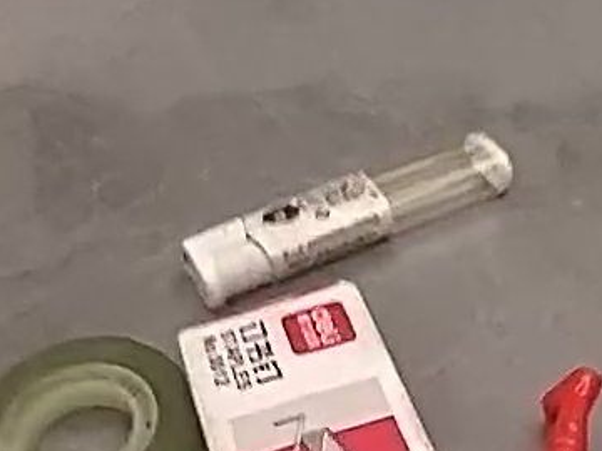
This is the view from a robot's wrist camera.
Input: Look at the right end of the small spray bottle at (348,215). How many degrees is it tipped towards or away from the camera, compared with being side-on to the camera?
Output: away by 24°
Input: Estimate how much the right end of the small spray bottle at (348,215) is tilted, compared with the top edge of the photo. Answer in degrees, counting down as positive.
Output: -20
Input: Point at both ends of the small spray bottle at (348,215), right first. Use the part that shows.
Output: (510,160) and (189,276)
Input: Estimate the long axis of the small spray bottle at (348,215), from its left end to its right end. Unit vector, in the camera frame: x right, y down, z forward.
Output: x=0.88, y=-0.31, z=0.35
